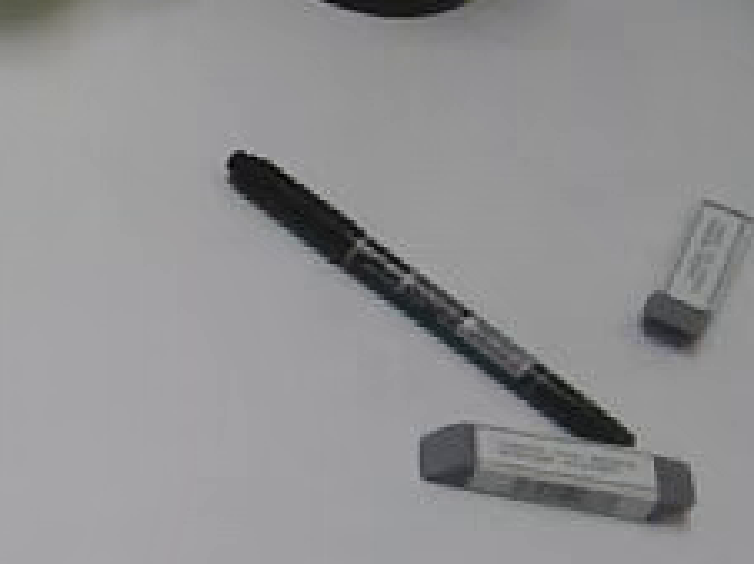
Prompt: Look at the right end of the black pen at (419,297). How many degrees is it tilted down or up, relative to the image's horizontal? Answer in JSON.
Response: {"direction": "down", "degrees": 36}

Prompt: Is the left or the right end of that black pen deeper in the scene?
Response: The left end.

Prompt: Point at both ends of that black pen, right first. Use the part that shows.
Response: (626,448) and (229,158)

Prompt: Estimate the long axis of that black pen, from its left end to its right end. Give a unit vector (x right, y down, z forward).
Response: (0.75, 0.59, -0.30)

